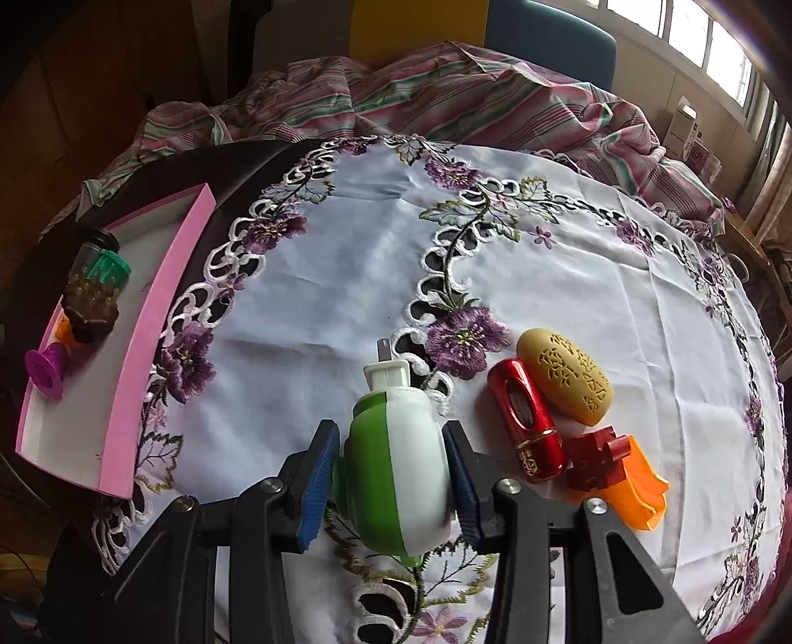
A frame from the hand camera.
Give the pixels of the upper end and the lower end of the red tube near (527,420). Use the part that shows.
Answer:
(499,362) and (551,478)
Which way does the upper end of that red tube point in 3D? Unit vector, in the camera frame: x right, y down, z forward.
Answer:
[-0.28, -0.76, 0.59]
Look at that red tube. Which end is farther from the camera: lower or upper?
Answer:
upper
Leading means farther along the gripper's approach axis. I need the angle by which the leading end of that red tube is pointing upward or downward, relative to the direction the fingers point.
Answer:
up by 42°
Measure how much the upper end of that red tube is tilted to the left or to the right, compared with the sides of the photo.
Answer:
left by 24°
